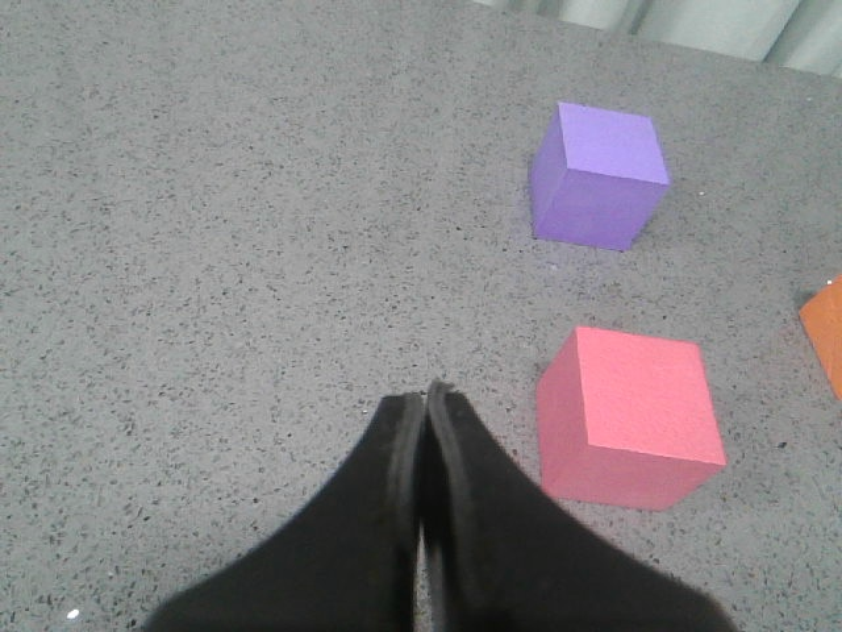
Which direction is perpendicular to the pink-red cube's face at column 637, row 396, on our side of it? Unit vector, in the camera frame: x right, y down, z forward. [0.16, -0.57, -0.80]
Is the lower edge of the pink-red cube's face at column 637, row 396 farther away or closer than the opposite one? Closer.
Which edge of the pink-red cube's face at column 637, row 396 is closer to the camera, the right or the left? Left.
